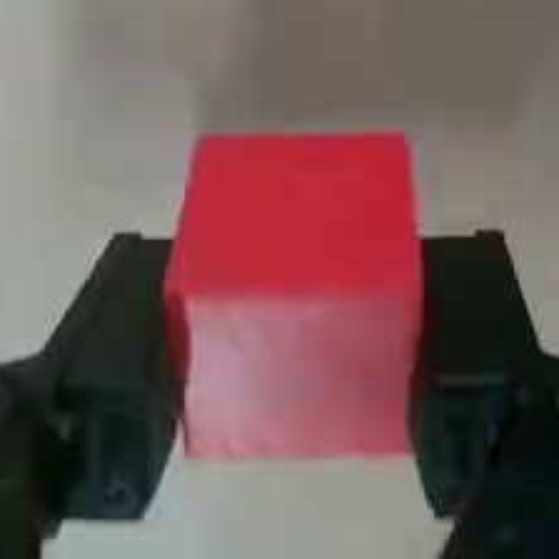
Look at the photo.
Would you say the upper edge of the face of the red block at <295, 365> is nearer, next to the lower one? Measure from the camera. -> Yes.
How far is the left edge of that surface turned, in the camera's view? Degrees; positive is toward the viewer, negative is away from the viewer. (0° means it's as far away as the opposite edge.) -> -4
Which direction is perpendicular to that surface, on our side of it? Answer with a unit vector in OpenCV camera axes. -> (-0.06, 0.61, -0.79)
